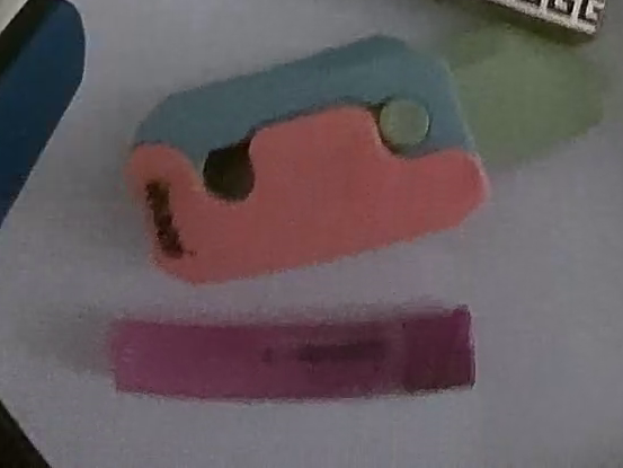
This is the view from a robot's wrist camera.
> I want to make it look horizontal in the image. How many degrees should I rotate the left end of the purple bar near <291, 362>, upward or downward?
Turn it up by 1°.
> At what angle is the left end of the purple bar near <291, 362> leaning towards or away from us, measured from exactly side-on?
Away by 10°.
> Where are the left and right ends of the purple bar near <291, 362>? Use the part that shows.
<109, 351> and <474, 348>
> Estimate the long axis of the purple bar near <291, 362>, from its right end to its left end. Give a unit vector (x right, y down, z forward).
[-0.99, 0.06, 0.12]
